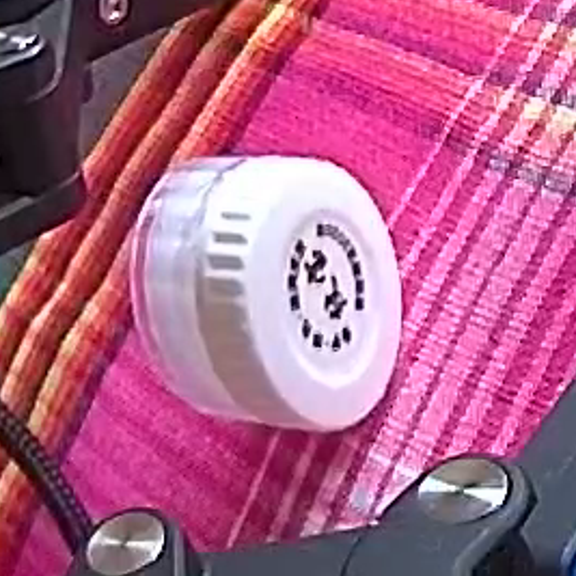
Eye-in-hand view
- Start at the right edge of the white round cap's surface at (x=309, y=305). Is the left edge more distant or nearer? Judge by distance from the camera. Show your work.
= Normal (right, down, forward): (0.67, 0.07, -0.74)
Result: nearer
